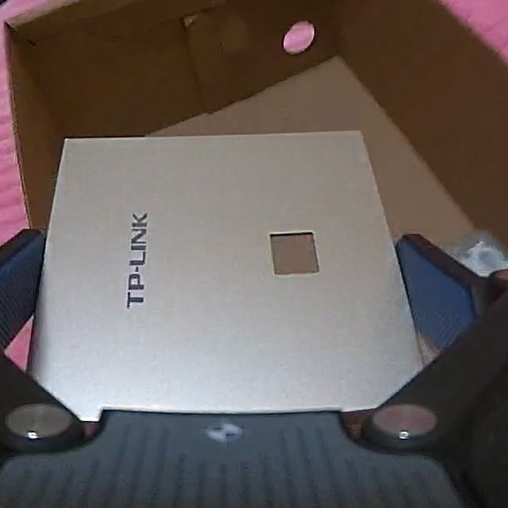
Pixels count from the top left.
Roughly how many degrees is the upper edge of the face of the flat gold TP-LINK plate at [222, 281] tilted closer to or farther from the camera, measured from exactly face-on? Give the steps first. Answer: Normal (right, down, forward): (0.01, -0.56, -0.83)
Result: 32 deg farther
